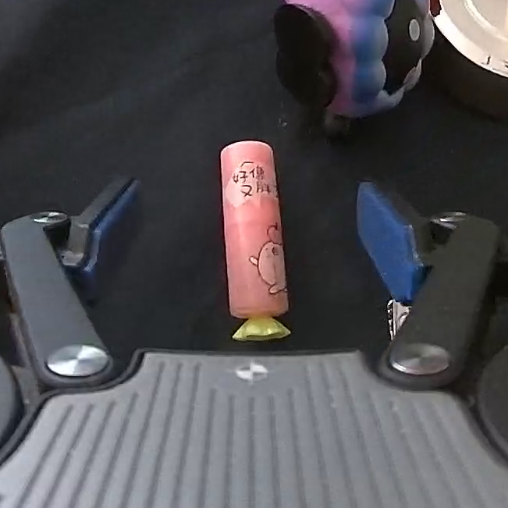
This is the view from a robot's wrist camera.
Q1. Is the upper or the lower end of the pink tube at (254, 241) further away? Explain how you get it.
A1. Ends: upper (246, 141); lower (261, 341)
Axis, lower to upper (right, down, forward): [-0.07, -0.97, 0.21]
Result: Upper

